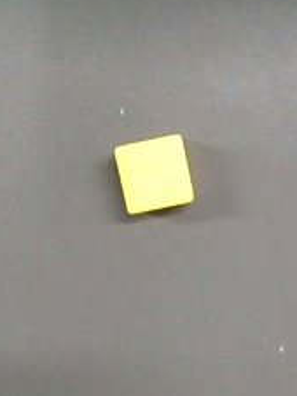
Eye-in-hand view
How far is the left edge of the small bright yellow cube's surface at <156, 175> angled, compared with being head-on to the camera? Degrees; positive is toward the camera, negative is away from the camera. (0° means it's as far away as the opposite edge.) -2
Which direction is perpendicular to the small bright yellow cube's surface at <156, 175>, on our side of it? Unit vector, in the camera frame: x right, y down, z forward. [-0.05, 0.03, -1.00]
